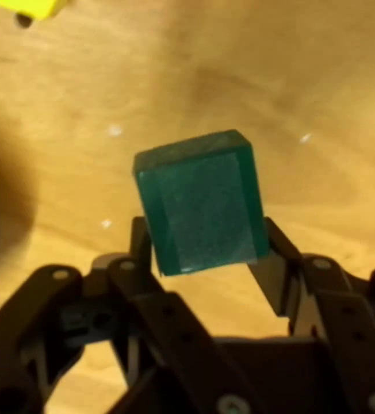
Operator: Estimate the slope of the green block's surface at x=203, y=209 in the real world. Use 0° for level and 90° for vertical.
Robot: 19 degrees
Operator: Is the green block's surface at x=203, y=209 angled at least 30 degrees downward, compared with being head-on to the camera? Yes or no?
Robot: no
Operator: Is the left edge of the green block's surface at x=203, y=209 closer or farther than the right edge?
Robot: closer
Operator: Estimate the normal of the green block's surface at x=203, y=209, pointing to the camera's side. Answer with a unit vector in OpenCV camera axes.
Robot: [0.13, 0.31, -0.94]
